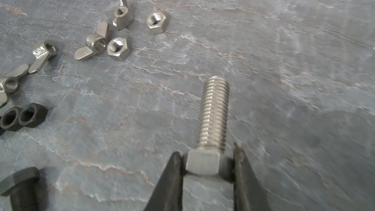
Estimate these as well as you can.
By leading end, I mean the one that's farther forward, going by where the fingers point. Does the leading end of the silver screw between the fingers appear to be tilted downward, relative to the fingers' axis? nope
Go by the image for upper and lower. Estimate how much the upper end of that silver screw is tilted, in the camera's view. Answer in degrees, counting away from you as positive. 27
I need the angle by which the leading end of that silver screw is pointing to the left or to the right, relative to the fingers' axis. right by 5 deg
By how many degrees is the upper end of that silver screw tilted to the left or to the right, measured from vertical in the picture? right by 3 deg
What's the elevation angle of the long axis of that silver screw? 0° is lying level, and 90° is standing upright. 14 deg
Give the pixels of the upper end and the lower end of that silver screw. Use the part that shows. 215,76 and 211,152
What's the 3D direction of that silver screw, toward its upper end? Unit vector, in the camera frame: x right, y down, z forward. x=0.14, y=-0.88, z=0.46
